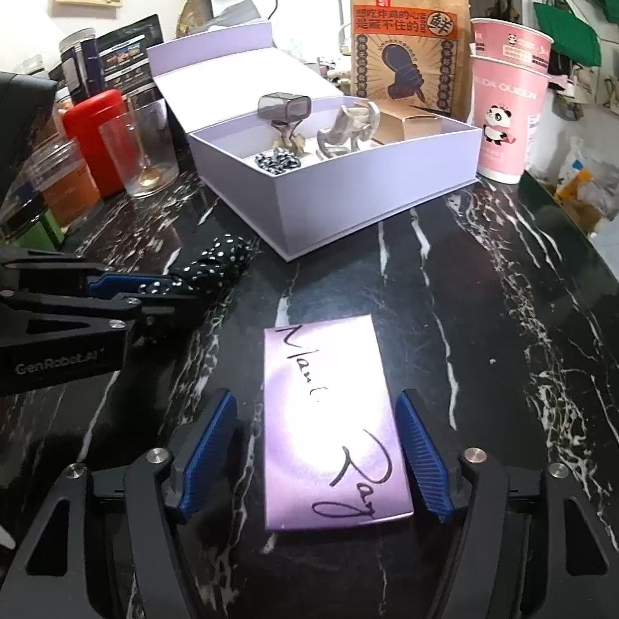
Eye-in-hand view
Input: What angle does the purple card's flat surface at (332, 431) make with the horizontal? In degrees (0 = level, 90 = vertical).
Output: 1 degree
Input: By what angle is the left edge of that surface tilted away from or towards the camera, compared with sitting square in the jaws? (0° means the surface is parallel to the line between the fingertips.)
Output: 4 degrees away
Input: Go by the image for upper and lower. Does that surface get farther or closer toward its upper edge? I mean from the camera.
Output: Farther
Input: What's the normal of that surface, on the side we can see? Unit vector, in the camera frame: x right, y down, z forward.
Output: [-0.09, -0.66, -0.75]
